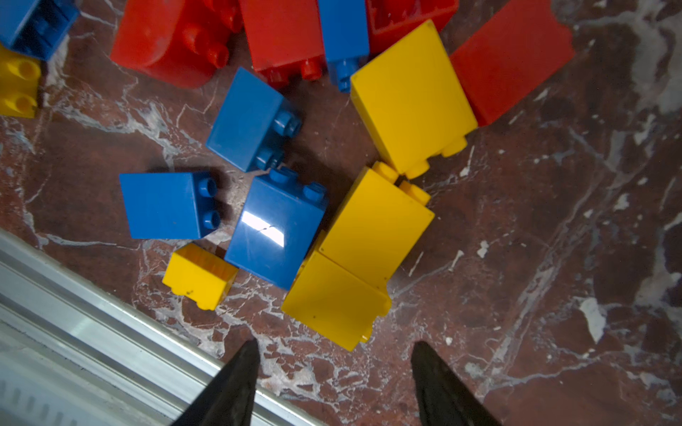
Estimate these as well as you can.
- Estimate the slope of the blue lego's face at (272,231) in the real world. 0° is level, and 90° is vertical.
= 0°.
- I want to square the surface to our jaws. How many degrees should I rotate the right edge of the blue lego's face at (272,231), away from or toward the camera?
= Turn it away from the camera by 5°.
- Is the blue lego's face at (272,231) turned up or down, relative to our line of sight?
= Down.
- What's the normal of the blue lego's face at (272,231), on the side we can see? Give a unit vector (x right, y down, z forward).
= x=-0.04, y=0.23, z=-0.97
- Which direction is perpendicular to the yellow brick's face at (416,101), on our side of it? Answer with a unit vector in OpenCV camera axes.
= x=-0.05, y=0.23, z=-0.97
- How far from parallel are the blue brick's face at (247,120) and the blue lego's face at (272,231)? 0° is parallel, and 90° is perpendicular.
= 1°.
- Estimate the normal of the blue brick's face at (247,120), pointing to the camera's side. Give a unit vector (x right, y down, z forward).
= x=-0.05, y=0.22, z=-0.97
